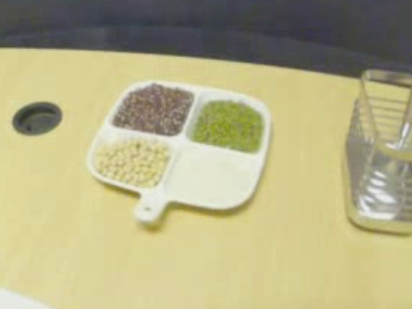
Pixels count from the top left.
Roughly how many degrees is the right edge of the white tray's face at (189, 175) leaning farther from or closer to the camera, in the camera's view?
3° farther from the camera

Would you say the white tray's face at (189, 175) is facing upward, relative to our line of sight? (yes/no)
yes

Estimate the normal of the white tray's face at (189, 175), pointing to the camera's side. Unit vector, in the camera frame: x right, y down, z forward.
[0.06, -0.68, -0.73]

